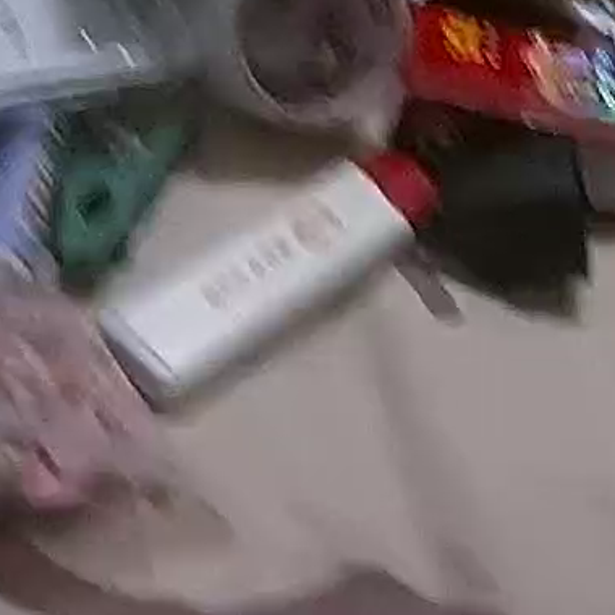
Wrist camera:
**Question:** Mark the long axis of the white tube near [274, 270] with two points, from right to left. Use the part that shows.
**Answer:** [426, 172] and [124, 368]

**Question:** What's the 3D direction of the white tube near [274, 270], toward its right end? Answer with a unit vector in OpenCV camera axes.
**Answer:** (0.68, -0.48, 0.55)

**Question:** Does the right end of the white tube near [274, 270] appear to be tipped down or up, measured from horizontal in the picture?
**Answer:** Up.

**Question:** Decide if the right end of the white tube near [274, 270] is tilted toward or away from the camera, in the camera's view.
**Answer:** Away.

